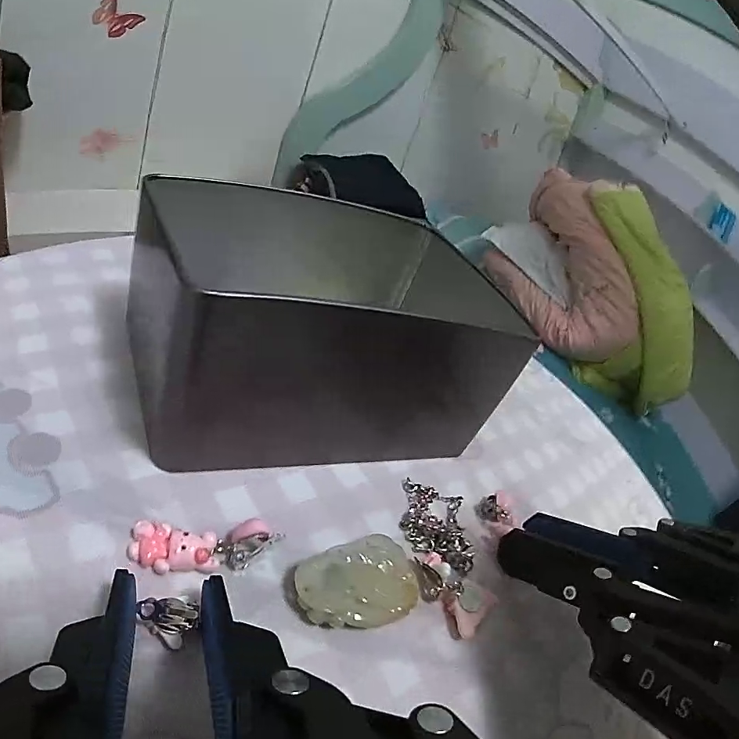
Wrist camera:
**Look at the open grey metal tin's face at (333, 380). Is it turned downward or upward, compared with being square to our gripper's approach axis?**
Down

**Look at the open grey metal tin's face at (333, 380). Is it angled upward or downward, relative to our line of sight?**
Down

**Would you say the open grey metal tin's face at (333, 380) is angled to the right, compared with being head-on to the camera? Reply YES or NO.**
YES

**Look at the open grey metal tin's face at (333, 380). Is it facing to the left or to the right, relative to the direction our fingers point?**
Right

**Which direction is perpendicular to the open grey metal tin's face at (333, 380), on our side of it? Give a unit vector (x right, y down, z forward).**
(0.42, 0.66, -0.62)

